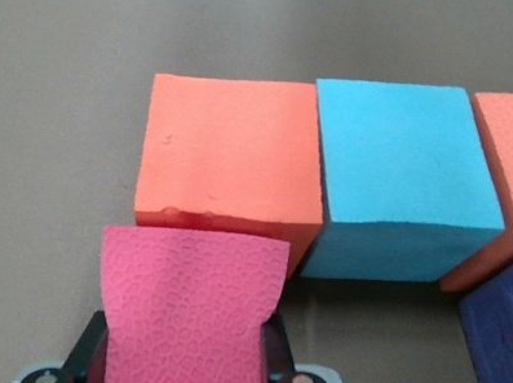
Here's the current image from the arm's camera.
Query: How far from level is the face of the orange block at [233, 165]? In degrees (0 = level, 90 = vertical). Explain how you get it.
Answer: Normal (right, down, forward): (0.12, -0.48, -0.87)
Up: (0.11, -0.46, -0.88)
Result: 2°
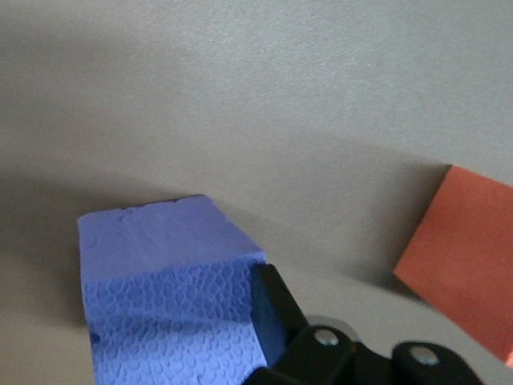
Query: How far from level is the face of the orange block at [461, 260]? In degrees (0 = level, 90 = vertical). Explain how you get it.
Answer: Normal (right, down, forward): (-0.82, -0.29, -0.50)
Up: (0.30, 0.33, -0.90)
Result: 83°
